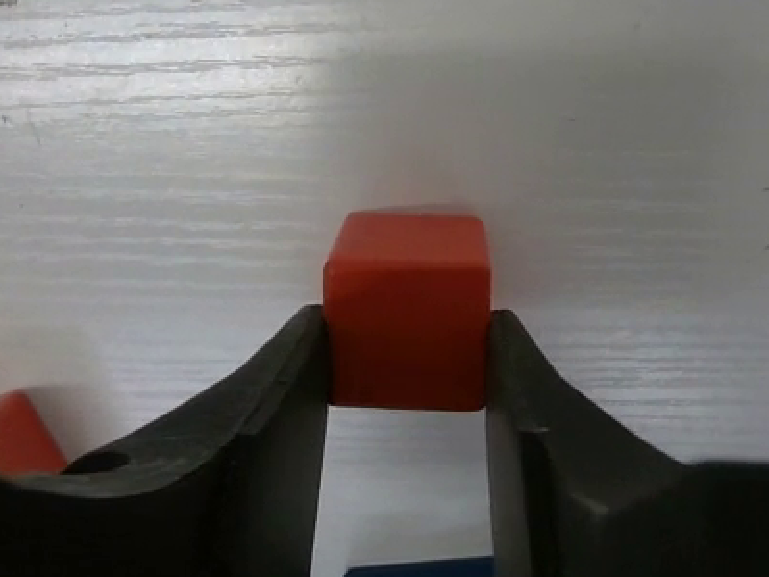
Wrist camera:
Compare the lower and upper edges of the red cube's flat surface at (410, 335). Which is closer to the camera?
Upper.

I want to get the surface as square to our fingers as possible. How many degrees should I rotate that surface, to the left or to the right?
0 degrees.

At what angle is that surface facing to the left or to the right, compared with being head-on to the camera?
Left by 3 degrees.

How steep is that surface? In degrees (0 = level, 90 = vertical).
4 degrees.

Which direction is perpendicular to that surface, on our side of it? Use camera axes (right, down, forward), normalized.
[-0.08, 0.31, -0.95]

